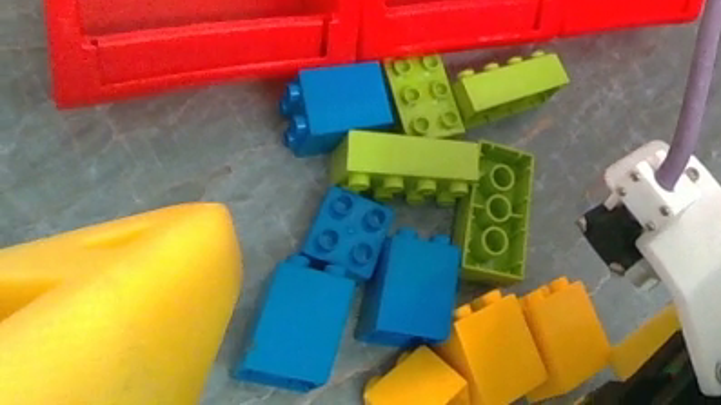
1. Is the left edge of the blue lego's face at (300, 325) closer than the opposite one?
Yep.
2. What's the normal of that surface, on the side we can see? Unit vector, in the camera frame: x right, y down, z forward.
(0.24, -0.26, -0.94)
